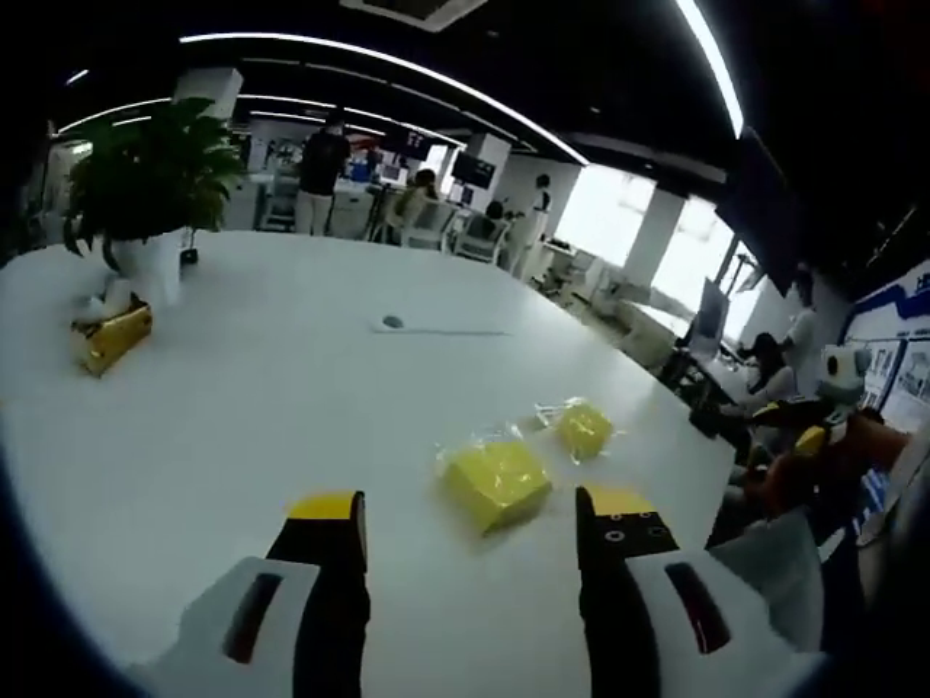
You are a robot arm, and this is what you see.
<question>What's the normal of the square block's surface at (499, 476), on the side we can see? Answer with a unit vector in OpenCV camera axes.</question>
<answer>(0.32, -0.83, -0.45)</answer>
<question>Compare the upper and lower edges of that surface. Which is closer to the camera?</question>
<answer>The lower edge</answer>
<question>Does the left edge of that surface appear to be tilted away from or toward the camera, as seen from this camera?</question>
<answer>Toward the camera</answer>
